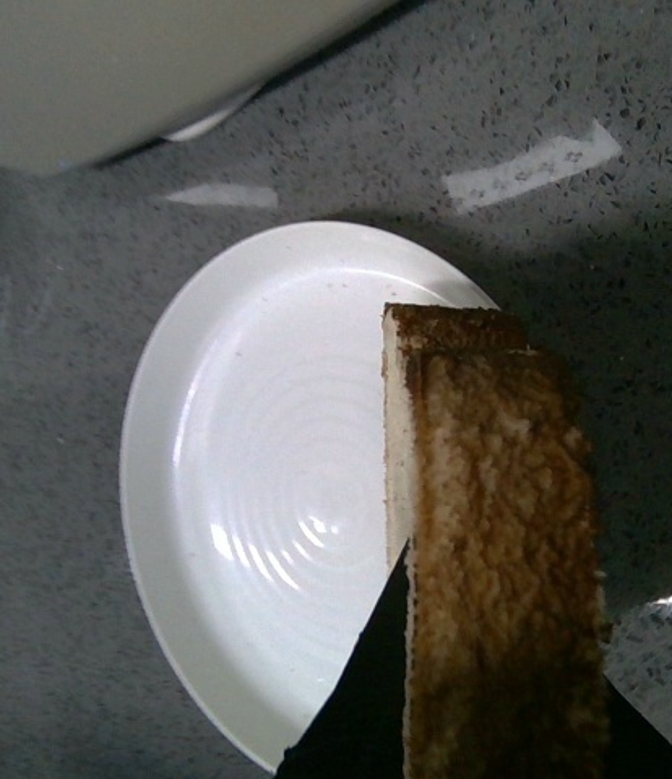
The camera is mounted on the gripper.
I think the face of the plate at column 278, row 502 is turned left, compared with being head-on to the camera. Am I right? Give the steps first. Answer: Normal (right, down, forward): x=-0.58, y=0.03, z=-0.81
Result: yes
